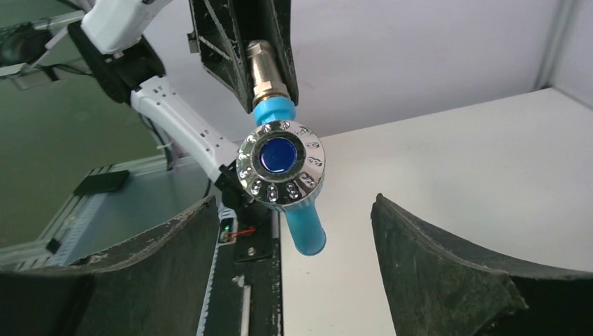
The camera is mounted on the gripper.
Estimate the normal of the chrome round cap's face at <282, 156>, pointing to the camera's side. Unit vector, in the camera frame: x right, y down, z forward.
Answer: [-0.07, -0.18, -0.98]
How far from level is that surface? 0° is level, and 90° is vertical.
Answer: 41 degrees
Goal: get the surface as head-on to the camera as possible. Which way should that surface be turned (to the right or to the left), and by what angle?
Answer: turn it right by 7 degrees
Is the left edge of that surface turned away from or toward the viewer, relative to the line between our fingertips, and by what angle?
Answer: away by 4 degrees
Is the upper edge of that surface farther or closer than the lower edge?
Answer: farther
